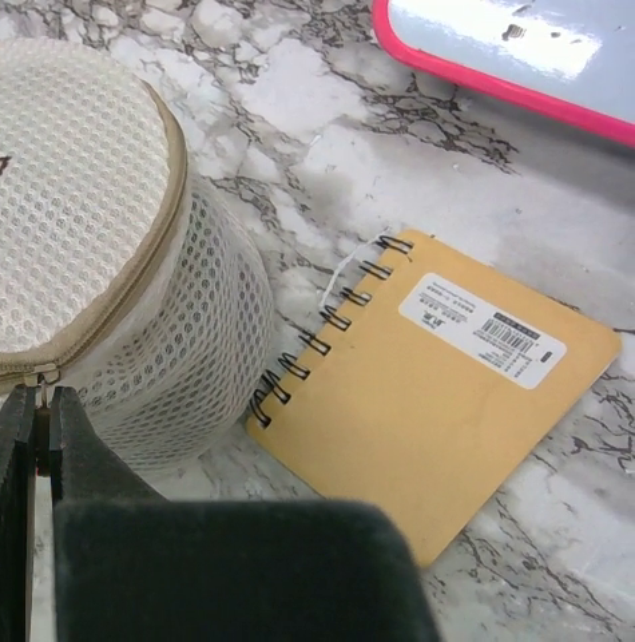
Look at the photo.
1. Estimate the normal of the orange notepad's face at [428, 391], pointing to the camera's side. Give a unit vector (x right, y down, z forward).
[-0.10, -0.23, -0.97]
